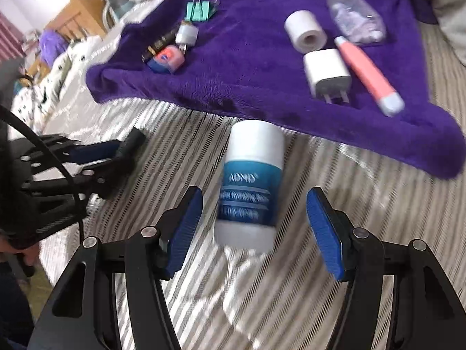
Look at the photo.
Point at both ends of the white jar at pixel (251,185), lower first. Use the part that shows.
(245,250) and (257,120)
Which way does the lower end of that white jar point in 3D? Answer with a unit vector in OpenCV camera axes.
(-0.12, 0.98, -0.19)
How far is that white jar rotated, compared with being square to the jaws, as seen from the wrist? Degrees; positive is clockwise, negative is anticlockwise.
6
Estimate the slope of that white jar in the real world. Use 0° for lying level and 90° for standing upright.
3 degrees.
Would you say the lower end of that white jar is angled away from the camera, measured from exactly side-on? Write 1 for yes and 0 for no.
0
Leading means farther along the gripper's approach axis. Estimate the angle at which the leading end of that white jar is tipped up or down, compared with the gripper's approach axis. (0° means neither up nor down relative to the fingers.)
53 degrees up.
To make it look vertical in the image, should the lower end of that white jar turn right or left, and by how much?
Turn it 6 degrees right.
